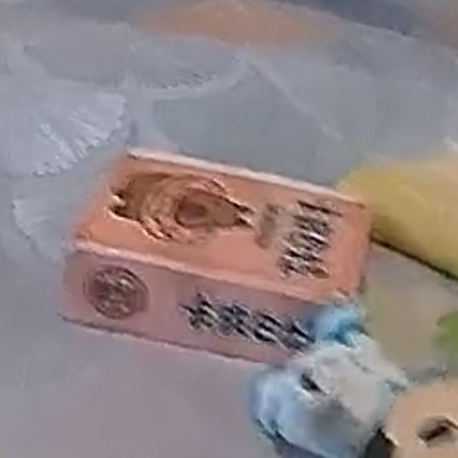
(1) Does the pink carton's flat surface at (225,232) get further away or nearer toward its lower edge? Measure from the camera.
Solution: Nearer
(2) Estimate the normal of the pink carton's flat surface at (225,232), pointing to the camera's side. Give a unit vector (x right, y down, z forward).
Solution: (0.13, -0.84, -0.53)
